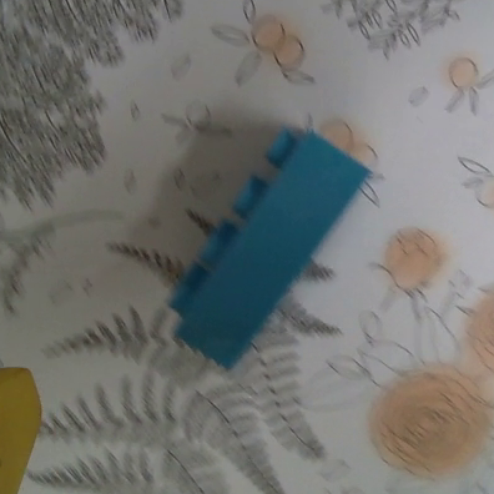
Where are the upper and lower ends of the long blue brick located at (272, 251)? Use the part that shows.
(341, 151) and (201, 353)

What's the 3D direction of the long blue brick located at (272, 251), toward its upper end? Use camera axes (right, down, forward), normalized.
[0.55, -0.81, -0.23]

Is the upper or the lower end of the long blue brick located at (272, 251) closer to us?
upper

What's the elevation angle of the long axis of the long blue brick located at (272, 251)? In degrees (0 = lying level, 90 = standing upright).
0 deg

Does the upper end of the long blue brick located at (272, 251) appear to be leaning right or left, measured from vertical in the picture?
right

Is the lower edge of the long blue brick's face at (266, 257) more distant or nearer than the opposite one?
more distant

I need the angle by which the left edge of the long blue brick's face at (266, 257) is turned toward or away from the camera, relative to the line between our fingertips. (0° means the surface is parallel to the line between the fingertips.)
2 deg away

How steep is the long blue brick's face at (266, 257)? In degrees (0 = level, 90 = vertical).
1 deg

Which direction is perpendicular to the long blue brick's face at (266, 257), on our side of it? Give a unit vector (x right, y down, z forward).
[-0.09, 0.22, -0.97]

